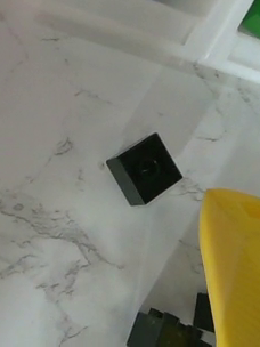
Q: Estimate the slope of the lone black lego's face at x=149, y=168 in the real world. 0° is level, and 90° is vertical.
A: 4°
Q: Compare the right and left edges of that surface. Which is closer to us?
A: left
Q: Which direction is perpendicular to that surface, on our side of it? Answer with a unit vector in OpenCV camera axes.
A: x=0.35, y=-0.11, z=-0.93
